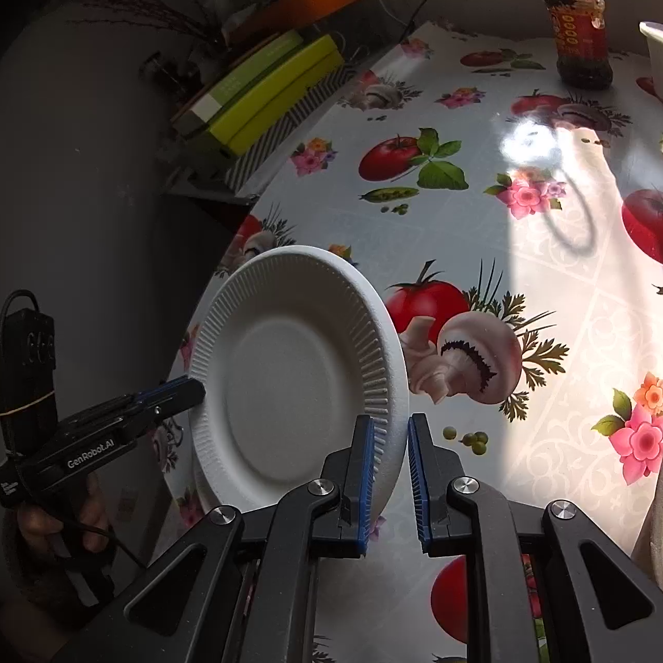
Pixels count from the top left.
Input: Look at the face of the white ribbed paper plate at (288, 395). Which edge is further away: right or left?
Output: the left edge
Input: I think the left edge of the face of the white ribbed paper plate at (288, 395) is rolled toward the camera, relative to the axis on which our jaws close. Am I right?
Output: no
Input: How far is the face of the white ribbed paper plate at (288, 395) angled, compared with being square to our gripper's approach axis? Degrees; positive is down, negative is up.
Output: -26
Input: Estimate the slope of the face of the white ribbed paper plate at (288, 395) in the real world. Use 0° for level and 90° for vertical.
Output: 10°
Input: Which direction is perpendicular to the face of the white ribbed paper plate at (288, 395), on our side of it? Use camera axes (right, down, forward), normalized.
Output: x=-0.60, y=-0.19, z=-0.77
